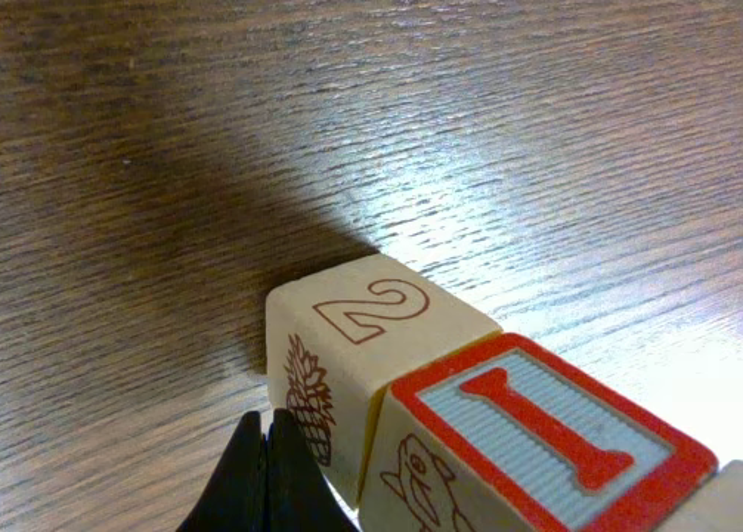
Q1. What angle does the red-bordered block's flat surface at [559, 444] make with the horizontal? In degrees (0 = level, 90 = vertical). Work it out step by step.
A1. Normal (right, down, forward): x=0.13, y=-0.82, z=-0.56
Up: x=0.53, y=0.45, z=-0.72
Result: 84 deg.

